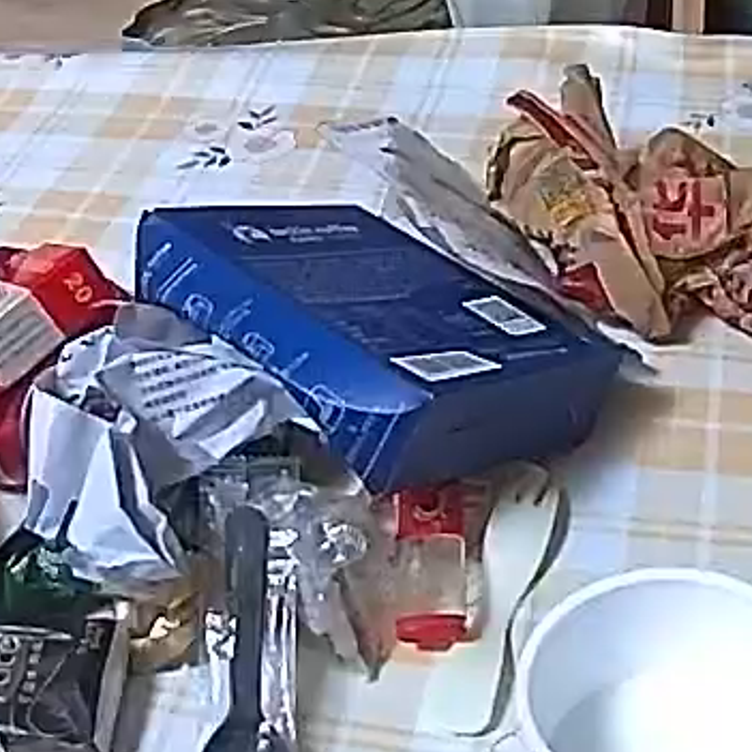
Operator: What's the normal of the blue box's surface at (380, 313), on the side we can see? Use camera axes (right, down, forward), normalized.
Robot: [0.25, -0.88, -0.40]
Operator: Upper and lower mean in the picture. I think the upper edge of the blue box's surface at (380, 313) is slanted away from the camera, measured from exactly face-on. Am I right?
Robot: Yes.
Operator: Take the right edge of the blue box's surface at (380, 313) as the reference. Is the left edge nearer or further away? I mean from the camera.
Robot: Nearer.
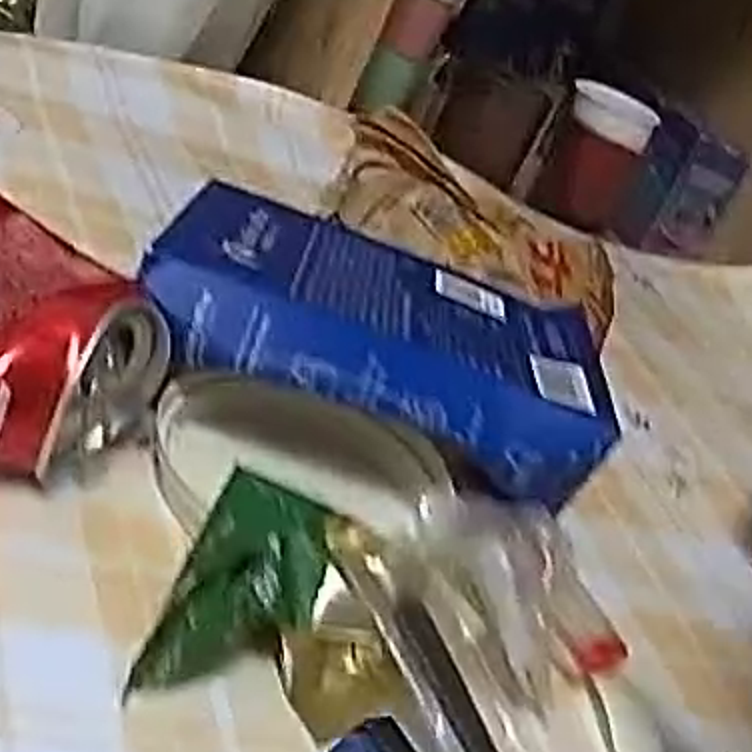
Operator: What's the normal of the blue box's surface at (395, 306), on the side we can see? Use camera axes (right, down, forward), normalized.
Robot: [0.36, -0.87, -0.33]
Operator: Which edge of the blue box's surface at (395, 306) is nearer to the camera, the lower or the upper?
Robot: Lower.
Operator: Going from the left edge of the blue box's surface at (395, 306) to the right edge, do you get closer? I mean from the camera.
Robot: No.
